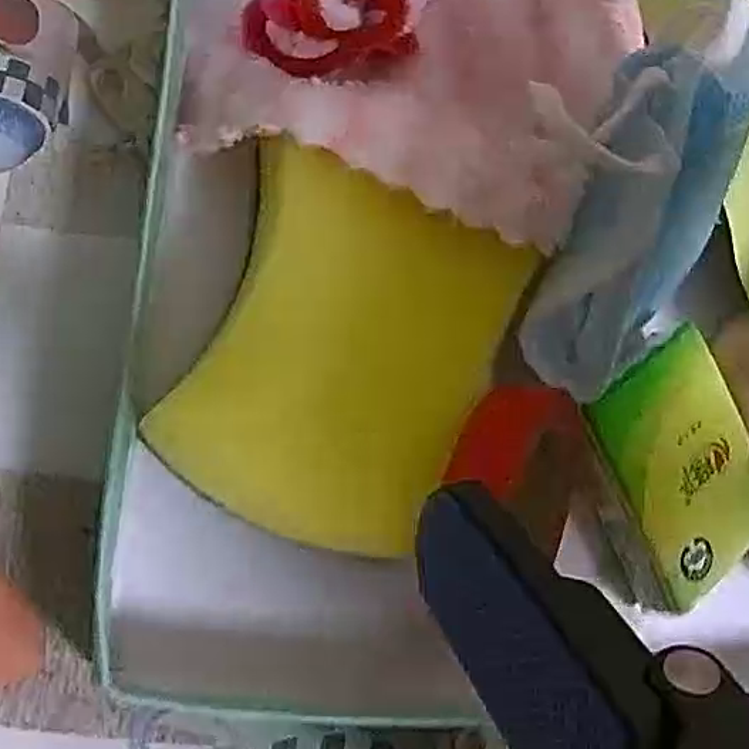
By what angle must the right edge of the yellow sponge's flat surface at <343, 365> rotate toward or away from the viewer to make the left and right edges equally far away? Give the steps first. Normal (right, down, forward): (0.31, -0.15, -0.94)
Result: Turn it 16° toward the viewer.
